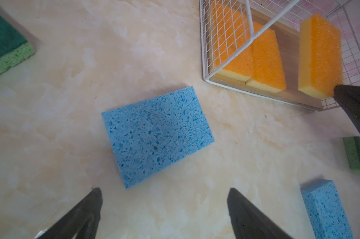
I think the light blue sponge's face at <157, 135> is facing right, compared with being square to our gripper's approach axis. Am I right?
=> Yes
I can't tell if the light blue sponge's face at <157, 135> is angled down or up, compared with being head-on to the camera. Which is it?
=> Up
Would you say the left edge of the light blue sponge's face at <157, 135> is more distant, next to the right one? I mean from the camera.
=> No
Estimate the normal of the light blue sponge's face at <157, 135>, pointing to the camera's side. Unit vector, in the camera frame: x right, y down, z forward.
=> x=0.43, y=-0.24, z=-0.87
